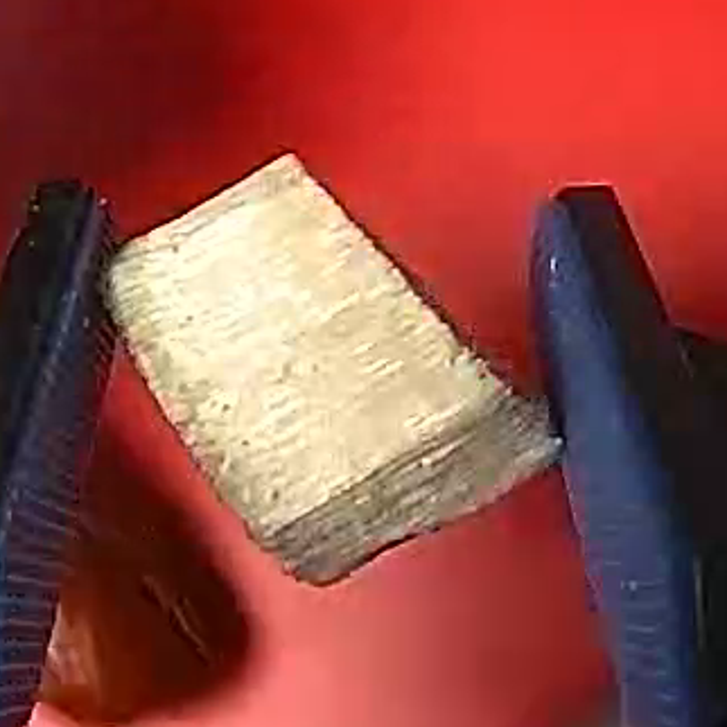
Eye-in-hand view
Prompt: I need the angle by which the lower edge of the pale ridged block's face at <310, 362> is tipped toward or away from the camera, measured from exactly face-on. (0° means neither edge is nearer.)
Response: 19° toward.

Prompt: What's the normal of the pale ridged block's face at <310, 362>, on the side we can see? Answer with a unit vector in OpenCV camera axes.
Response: x=-0.16, y=-0.32, z=-0.93

